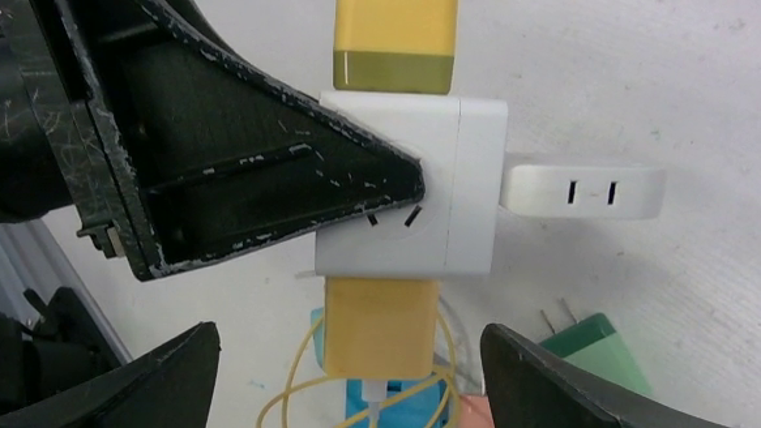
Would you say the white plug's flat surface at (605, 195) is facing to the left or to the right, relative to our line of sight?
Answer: To the right.
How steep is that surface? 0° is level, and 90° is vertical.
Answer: 48 degrees.
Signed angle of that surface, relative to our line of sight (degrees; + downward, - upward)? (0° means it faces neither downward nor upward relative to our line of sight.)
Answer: 5
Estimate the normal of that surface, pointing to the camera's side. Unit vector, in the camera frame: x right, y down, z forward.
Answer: [0.30, 0.07, -0.95]
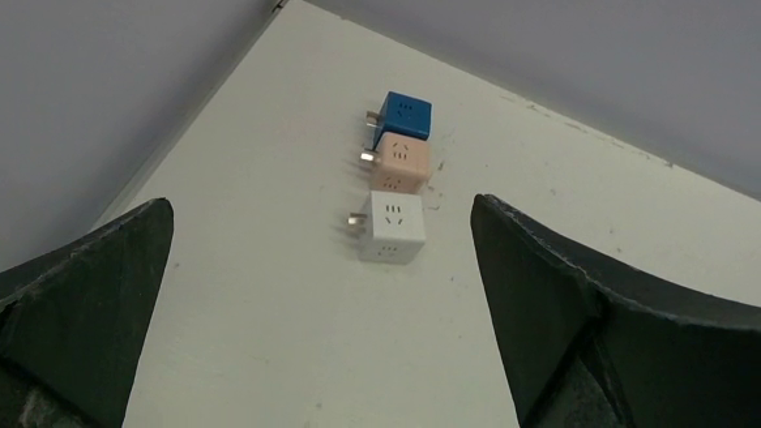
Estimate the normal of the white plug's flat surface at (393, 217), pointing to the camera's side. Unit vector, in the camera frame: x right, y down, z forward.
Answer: [0.27, -0.45, -0.85]
